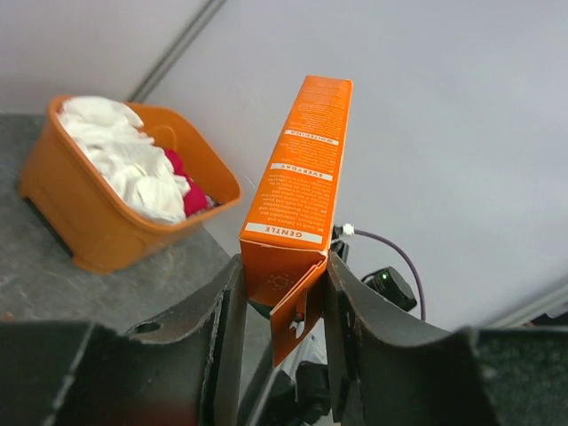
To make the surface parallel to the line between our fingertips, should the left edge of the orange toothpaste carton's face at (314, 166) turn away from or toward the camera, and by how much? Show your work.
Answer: Normal (right, down, forward): x=0.10, y=-0.70, z=-0.71
Line between the fingertips: x=1.00, y=-0.01, z=-0.02
Result: Turn it away from the camera by 7°.
